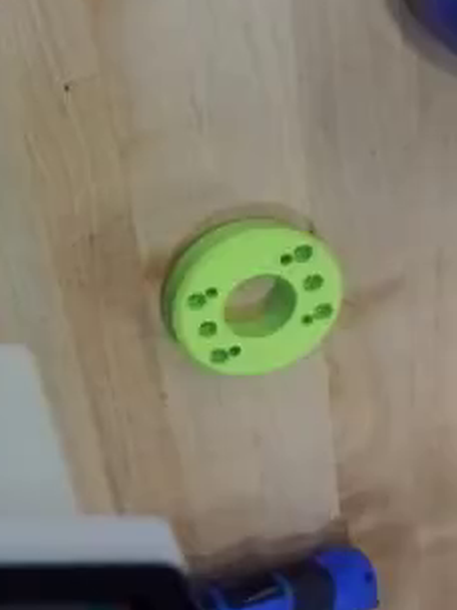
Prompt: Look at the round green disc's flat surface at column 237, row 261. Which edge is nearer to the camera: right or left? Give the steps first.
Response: Normal (right, down, forward): x=0.44, y=0.42, z=-0.79
Result: the left edge

